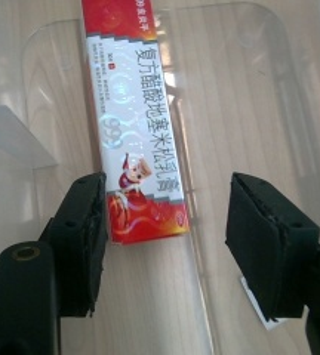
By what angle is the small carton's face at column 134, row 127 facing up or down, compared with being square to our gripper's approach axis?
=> up by 27 degrees
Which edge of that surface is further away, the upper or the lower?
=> the upper edge
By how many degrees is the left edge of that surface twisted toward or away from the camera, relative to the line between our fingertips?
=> away from the camera by 1 degree
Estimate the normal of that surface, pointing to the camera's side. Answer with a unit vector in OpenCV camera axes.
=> [0.06, -0.15, -0.99]
